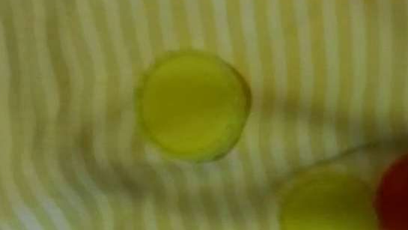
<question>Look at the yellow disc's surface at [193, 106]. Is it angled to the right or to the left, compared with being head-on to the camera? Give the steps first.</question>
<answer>Normal (right, down, forward): [-0.43, -0.22, -0.88]
Result: left</answer>
